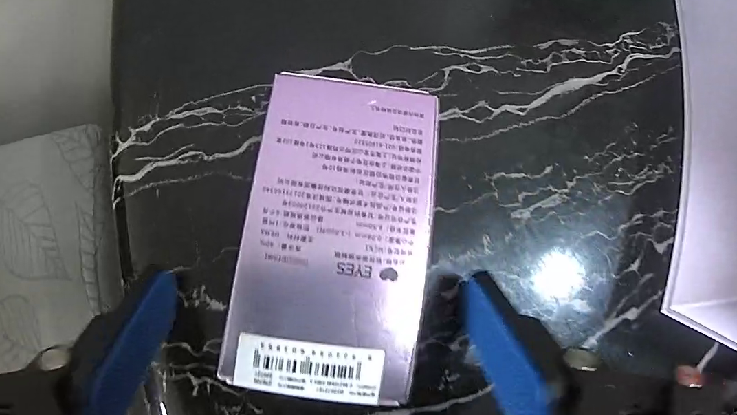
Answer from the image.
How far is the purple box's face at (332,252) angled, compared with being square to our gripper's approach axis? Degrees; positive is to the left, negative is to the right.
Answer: -1
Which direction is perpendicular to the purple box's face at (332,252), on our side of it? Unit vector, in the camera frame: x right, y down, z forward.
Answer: (0.16, -0.21, -0.96)
